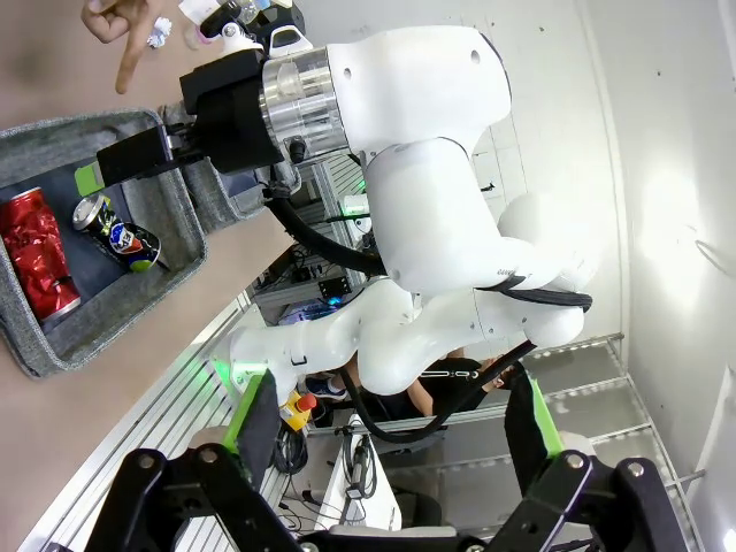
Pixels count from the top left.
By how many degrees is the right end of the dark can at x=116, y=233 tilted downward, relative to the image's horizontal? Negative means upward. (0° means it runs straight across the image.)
38
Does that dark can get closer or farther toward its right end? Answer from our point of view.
farther
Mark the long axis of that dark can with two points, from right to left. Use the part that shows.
x=155, y=263 and x=78, y=203
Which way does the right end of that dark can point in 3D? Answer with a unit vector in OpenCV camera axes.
[0.32, 0.46, 0.83]
